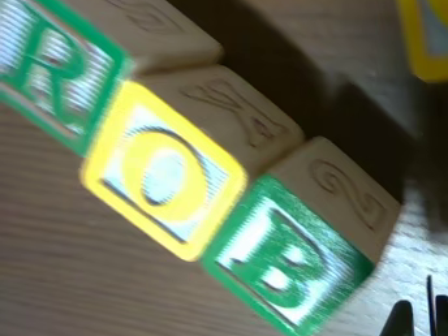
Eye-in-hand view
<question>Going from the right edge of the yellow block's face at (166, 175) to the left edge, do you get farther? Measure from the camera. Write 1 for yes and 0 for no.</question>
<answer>1</answer>
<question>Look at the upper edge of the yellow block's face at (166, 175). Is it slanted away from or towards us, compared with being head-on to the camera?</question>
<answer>Towards us.</answer>
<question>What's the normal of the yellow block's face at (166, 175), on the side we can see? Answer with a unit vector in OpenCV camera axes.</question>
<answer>(-0.52, 0.30, -0.80)</answer>
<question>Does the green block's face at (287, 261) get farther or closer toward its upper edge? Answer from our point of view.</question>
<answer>Closer.</answer>
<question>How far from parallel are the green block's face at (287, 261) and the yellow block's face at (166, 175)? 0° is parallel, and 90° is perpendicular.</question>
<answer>0°.</answer>
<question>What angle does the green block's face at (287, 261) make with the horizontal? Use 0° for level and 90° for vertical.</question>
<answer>1°.</answer>
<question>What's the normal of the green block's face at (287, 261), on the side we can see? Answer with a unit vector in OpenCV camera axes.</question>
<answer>(-0.52, 0.30, -0.80)</answer>
